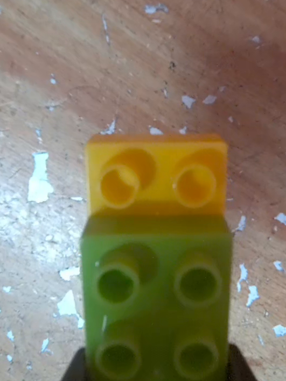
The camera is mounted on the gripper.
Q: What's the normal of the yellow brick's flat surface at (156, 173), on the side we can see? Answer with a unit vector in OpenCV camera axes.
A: x=-0.03, y=0.27, z=-0.96
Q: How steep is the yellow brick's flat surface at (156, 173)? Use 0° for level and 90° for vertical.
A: 3 degrees
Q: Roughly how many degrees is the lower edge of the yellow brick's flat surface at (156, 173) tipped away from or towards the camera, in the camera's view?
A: 13 degrees away from the camera
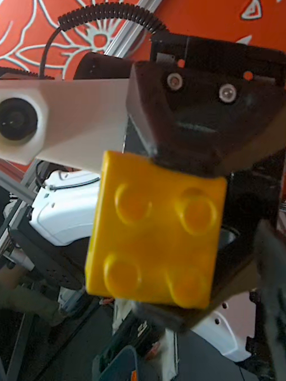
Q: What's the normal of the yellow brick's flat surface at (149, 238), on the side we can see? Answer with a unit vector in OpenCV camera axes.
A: x=0.07, y=0.20, z=-0.98
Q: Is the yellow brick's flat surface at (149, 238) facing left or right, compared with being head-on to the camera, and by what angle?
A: 5 degrees right
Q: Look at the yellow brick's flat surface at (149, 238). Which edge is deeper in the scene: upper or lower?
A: The lower edge
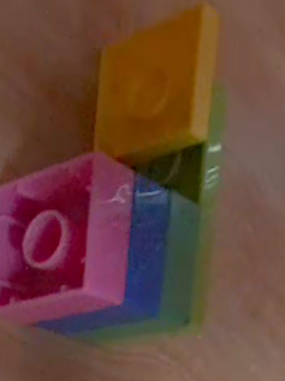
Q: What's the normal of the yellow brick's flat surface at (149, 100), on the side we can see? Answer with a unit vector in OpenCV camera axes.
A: x=-0.43, y=-0.28, z=-0.86
